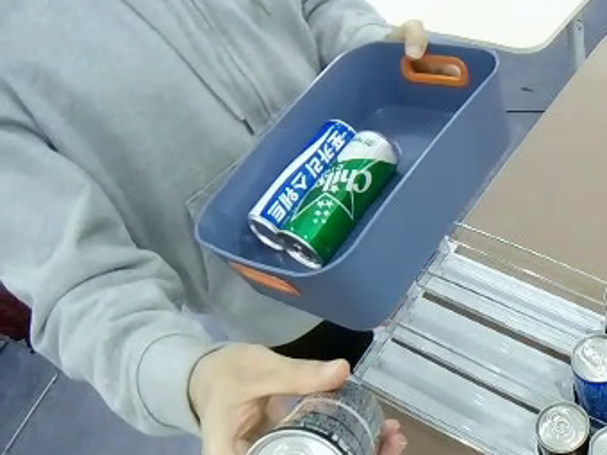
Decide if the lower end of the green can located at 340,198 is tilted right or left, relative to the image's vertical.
left
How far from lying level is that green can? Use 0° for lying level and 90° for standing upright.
1°
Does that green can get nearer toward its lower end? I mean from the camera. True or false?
true
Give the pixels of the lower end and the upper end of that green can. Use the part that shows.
294,258 and 388,140
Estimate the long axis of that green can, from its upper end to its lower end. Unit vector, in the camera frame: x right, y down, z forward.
[-0.59, 0.76, -0.28]
